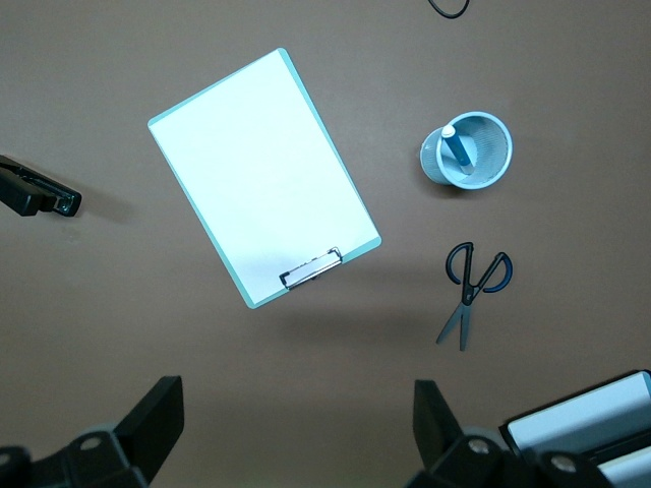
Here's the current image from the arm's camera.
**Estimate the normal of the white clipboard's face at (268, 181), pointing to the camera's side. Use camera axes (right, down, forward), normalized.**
x=-0.03, y=0.12, z=-0.99

